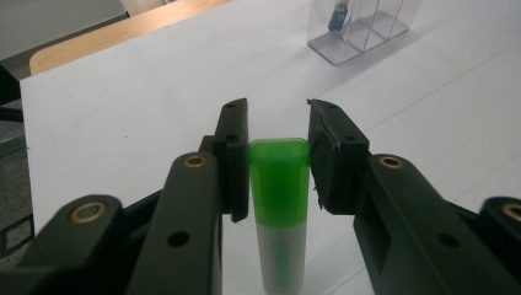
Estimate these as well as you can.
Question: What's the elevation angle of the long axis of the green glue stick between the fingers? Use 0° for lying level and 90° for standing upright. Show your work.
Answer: Ends: upper (277, 139); lower (283, 294)
Axis, lower to upper (right, down, forward): x=-0.07, y=-0.88, z=-0.47
Up: x=-0.06, y=-0.55, z=-0.84
Result: 62 degrees

